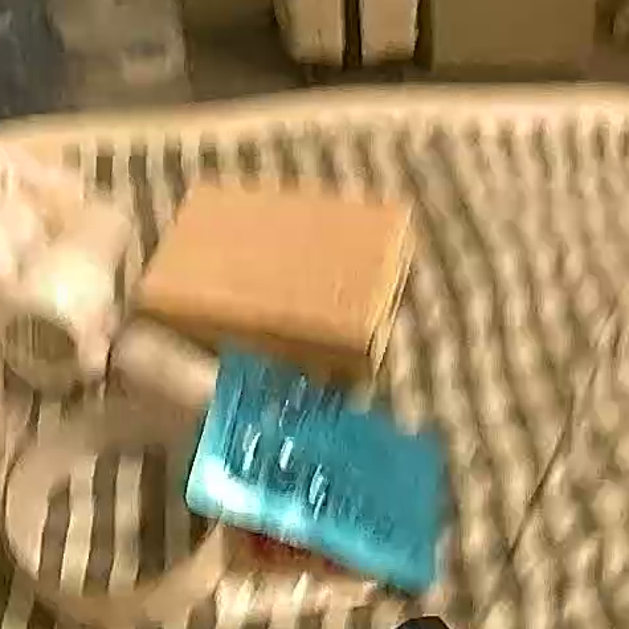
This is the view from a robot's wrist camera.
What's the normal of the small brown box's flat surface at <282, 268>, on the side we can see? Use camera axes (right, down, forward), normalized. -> [-0.12, -0.57, -0.81]
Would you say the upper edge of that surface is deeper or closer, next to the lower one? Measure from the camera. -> Deeper.
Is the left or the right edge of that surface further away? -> Left.
